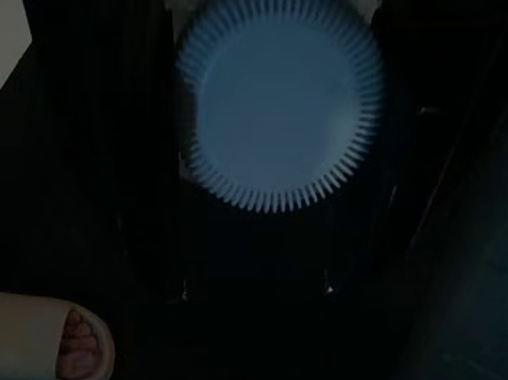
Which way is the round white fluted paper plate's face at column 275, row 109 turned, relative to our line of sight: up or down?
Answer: Down
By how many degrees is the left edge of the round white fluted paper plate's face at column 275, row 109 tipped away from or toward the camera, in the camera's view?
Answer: 0 degrees
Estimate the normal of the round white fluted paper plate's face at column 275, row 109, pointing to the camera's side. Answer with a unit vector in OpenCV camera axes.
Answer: [-0.04, 0.43, -0.90]
